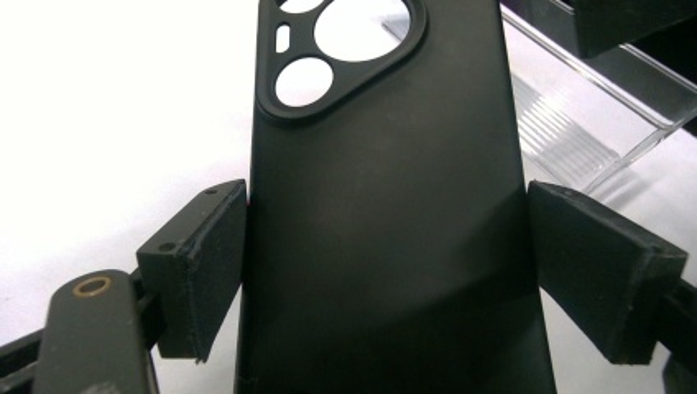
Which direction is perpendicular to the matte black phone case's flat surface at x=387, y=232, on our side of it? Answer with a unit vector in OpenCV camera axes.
x=-0.12, y=-0.25, z=-0.96
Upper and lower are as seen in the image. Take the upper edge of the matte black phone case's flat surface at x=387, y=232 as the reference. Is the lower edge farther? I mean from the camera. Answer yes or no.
No
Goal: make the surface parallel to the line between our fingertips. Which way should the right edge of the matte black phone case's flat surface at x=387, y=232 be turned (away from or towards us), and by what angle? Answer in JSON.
{"turn": "away", "degrees": 7}
